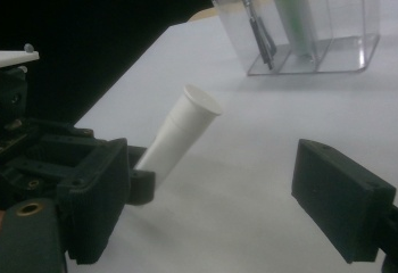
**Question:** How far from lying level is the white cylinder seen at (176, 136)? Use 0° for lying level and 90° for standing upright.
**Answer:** 25 degrees.

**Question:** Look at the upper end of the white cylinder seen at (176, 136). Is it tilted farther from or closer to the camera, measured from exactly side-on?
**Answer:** Closer to the camera.

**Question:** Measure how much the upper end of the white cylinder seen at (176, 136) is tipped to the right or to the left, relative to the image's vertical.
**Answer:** 36 degrees to the right.

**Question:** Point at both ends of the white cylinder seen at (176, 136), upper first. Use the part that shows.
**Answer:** (207, 93) and (145, 179)

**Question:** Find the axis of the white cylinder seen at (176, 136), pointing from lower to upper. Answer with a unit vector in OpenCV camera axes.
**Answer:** [0.57, -0.76, -0.32]

